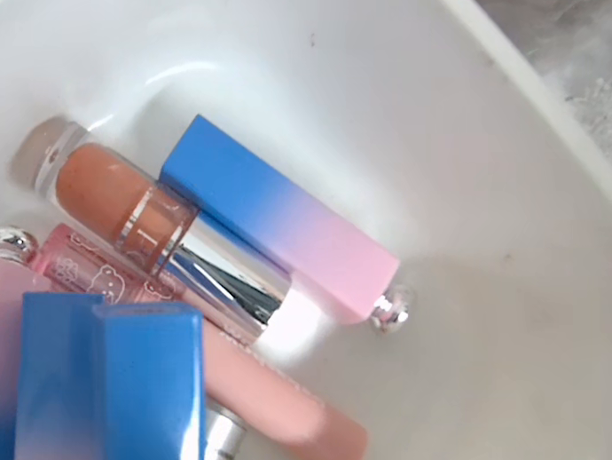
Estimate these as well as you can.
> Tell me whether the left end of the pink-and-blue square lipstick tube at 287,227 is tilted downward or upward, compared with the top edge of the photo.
Up.
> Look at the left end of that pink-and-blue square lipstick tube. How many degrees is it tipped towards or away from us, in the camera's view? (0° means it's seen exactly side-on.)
Towards by 8 deg.
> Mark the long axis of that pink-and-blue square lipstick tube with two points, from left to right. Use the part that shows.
178,142 and 405,318
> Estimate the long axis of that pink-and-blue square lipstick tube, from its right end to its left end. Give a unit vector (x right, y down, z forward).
x=-0.79, y=-0.59, z=-0.15
